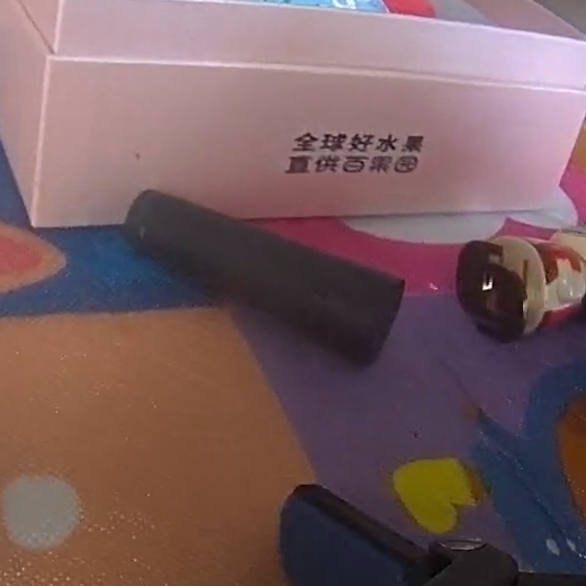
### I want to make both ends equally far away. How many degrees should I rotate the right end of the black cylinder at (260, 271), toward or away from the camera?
Turn it 18 deg away from the camera.

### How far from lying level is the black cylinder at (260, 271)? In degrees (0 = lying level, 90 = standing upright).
3 deg.

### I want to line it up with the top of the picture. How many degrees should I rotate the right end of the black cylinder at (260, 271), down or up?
Turn it 24 deg up.

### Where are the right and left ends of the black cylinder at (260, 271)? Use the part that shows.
(390, 330) and (128, 214)

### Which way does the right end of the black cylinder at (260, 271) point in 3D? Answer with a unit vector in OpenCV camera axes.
(0.89, 0.39, -0.25)

